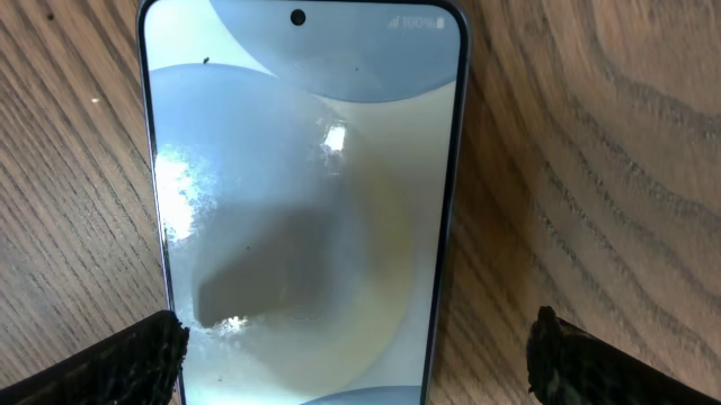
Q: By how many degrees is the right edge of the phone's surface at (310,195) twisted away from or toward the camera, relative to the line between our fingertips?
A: toward the camera by 3°
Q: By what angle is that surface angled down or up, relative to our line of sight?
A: down by 15°
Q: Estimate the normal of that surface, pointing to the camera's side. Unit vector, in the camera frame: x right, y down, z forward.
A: (-0.05, 0.28, -0.96)
